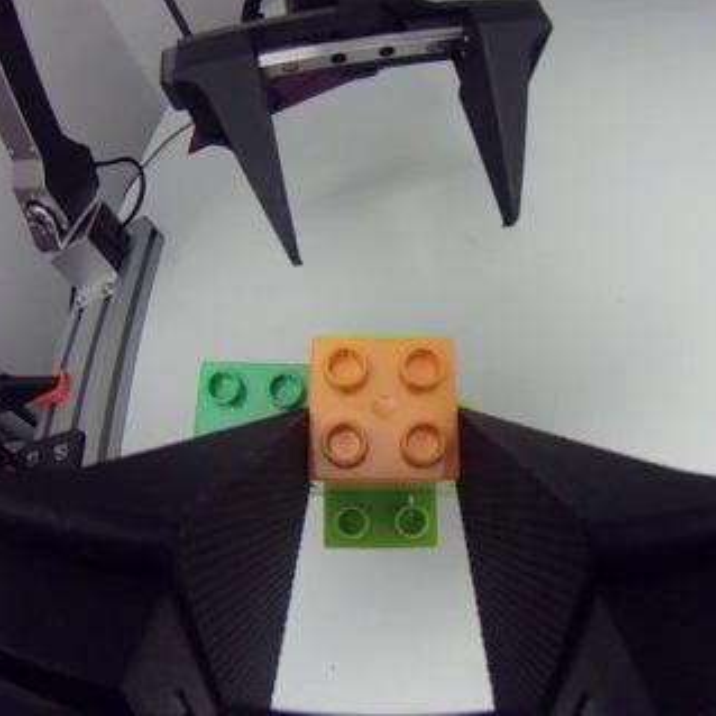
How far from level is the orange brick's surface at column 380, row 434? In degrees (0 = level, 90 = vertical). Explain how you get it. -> Normal (right, down, forward): x=-0.06, y=-0.22, z=-0.97
Up: x=-0.36, y=-0.54, z=-0.76
Result: 28 deg
